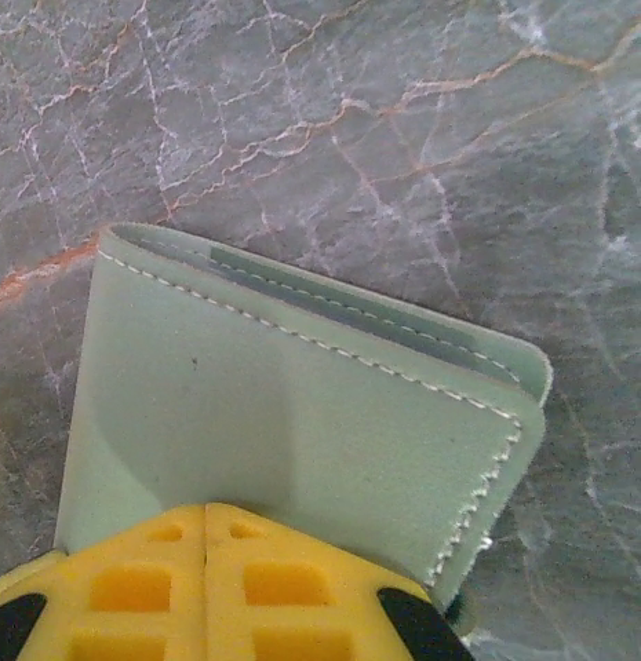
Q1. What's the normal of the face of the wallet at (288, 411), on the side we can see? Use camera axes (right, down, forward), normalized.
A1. (-0.28, 0.14, -0.95)

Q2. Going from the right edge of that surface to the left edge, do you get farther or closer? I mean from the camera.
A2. Farther

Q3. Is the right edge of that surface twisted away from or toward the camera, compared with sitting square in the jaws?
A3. Toward

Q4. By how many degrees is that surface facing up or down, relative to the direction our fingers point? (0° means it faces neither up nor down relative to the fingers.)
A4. 17 deg up

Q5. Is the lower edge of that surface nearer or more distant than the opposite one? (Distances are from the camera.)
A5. More distant

